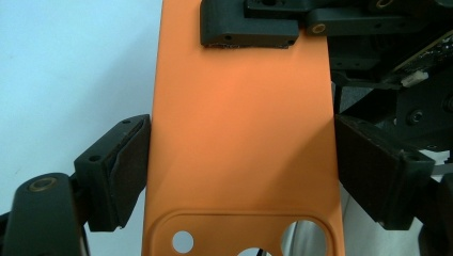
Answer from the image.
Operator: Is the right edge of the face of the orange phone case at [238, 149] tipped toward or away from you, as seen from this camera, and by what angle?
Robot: Away by 4°.
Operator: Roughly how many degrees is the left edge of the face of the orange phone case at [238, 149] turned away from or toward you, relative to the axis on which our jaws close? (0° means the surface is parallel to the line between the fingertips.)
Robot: Toward by 1°.
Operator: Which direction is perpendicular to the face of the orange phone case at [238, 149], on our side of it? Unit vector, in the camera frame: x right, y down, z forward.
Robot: x=0.01, y=-0.11, z=-0.99
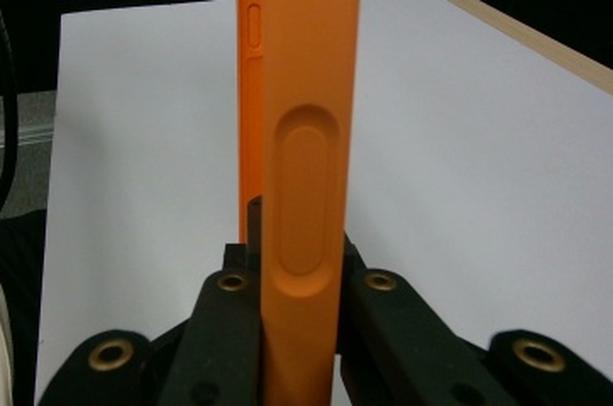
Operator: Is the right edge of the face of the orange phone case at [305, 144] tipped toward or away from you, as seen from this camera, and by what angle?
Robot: Away by 6°.
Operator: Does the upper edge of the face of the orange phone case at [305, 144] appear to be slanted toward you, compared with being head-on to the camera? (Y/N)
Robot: Y
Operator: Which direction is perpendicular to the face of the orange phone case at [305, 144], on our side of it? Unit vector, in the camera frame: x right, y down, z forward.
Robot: x=0.11, y=0.32, z=-0.94
